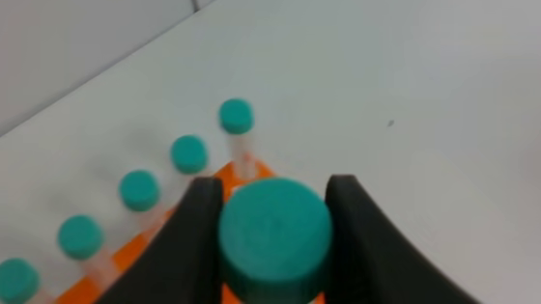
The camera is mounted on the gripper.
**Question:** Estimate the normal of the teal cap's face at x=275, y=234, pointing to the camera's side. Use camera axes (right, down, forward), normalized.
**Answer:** x=0.00, y=-0.64, z=-0.77

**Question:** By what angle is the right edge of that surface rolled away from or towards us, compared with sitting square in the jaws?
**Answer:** 1 degree towards us

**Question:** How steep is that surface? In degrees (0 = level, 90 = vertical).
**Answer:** 5 degrees

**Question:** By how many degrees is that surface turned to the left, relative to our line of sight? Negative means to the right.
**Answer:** 0

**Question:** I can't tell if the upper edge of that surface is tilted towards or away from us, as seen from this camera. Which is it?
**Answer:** away from us

